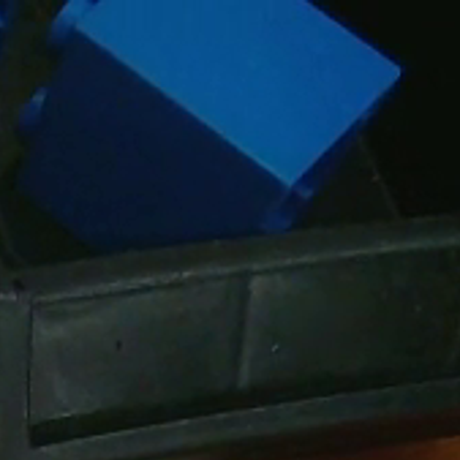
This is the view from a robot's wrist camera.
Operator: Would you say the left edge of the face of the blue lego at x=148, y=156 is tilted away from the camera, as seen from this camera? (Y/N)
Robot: Y
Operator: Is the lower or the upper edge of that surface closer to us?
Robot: upper
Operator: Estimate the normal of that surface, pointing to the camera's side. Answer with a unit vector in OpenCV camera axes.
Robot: (-0.46, 0.50, -0.73)
